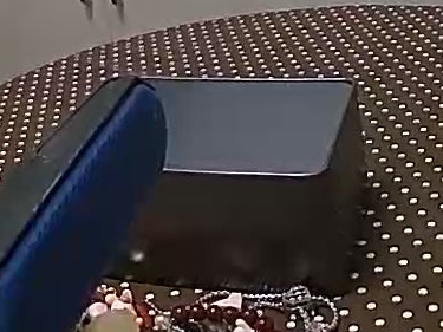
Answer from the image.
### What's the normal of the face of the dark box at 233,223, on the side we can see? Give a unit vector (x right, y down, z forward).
(-0.29, 0.52, -0.80)

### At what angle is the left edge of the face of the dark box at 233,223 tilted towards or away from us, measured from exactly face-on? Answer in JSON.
{"direction": "away", "degrees": 19}

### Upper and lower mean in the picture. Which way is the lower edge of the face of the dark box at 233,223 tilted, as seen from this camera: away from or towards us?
Away

